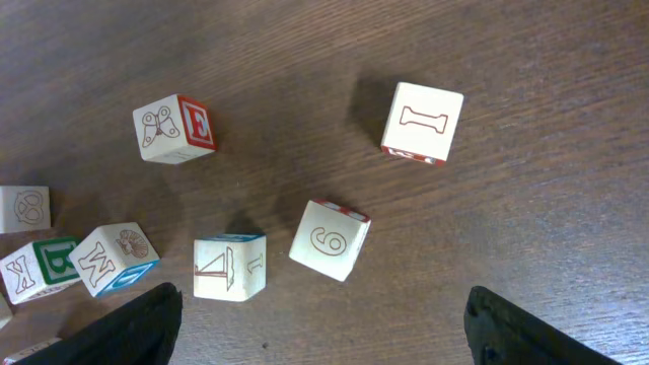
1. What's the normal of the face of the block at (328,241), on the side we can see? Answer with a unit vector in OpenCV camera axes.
[-0.21, -0.03, -0.98]
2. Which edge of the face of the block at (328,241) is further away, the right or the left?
left
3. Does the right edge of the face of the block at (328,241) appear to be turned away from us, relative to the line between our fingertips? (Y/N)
N
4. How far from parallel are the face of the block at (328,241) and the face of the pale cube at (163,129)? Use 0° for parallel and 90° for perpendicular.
2 degrees
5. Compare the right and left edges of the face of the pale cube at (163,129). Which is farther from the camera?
left
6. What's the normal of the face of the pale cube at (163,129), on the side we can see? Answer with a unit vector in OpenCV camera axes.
[-0.22, 0.00, -0.98]
